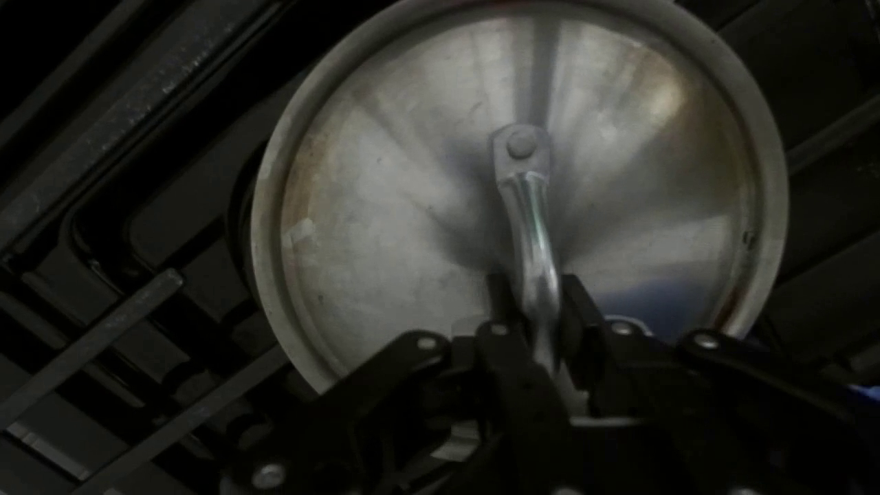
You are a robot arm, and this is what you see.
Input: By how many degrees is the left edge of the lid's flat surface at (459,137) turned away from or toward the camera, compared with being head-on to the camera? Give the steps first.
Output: Normal (right, down, forward): (-0.04, 0.24, -0.97)
Result: 0°.
